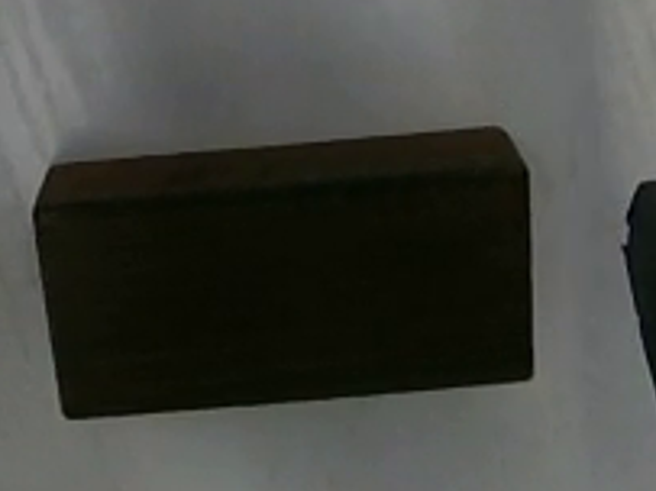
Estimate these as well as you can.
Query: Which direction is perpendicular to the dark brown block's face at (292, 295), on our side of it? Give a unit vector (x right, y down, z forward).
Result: (0.07, 0.45, -0.89)
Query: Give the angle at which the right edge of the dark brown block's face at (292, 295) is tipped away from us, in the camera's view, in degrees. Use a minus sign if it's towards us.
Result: 3
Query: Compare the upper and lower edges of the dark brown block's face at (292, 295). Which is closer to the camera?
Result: upper
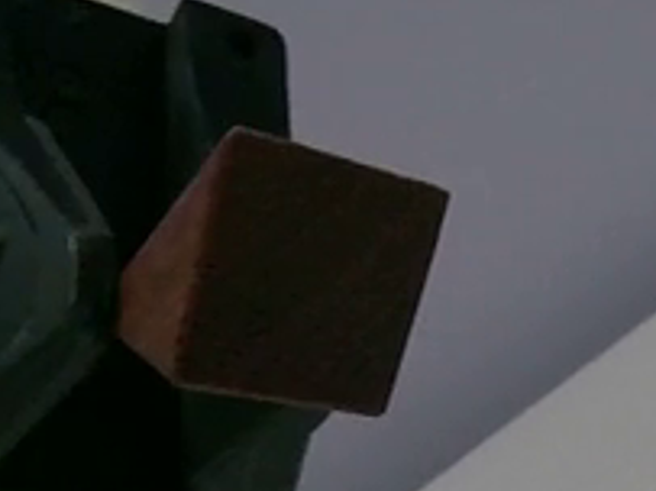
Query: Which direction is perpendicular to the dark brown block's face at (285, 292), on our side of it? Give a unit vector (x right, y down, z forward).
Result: (0.30, 0.25, -0.92)
